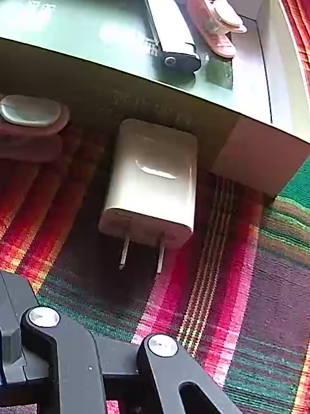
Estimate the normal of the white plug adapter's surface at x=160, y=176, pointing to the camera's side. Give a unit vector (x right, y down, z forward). [0.33, -0.47, -0.82]
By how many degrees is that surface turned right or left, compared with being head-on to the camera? 23° right.
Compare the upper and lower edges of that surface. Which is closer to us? The lower edge.
